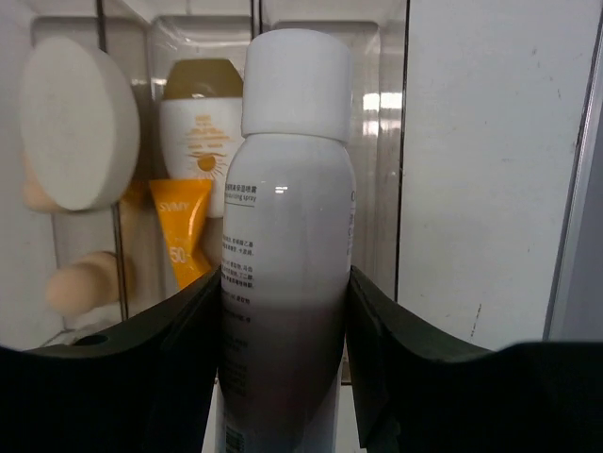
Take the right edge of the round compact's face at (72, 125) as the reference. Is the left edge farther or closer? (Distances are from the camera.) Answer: Farther
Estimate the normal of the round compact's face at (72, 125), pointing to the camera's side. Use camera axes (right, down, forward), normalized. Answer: [-0.45, 0.20, -0.87]
